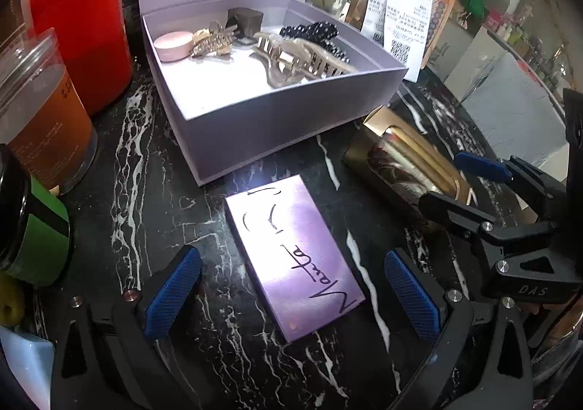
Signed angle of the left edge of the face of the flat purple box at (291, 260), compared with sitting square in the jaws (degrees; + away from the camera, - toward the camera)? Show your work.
Normal (right, down, forward): x=0.20, y=-0.41, z=-0.89
Line between the fingertips: x=1.00, y=0.00, z=0.02
Result: -10
